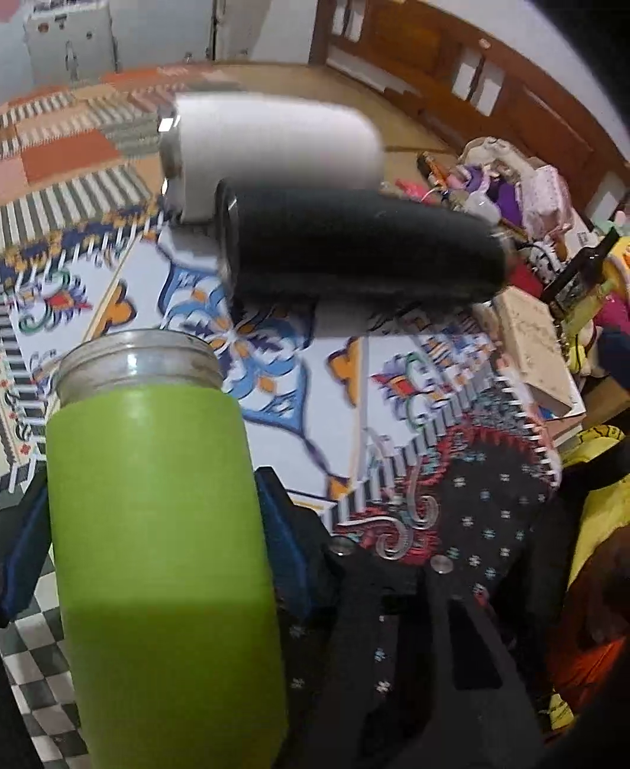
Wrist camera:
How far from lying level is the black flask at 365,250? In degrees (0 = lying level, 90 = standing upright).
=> 3 deg
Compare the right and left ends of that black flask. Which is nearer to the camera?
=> Left
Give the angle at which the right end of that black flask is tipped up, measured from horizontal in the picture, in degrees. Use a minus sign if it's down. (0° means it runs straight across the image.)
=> -7
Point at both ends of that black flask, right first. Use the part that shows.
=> 508,278 and 216,240
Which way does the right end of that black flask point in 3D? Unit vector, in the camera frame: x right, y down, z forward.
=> x=0.90, y=-0.05, z=0.43
